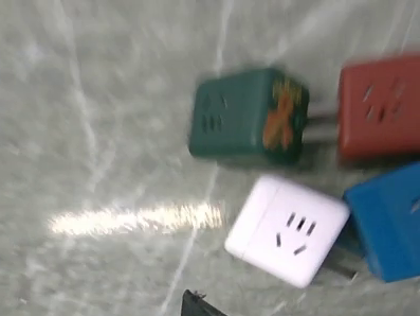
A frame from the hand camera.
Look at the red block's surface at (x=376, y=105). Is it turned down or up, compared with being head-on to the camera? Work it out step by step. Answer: Normal (right, down, forward): x=-0.26, y=-0.20, z=-0.95
Result: up
